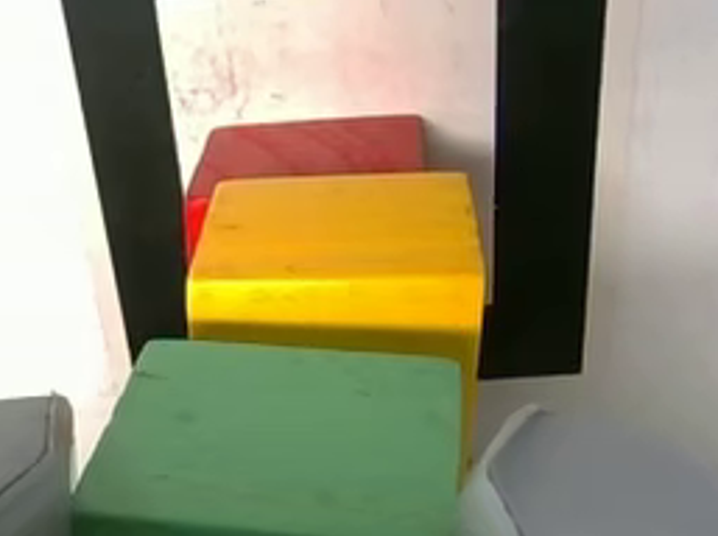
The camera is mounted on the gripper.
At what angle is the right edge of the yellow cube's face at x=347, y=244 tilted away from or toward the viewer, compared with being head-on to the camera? toward by 2°
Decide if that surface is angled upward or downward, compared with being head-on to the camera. up
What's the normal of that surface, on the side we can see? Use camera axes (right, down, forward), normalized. x=-0.01, y=-0.91, z=-0.42
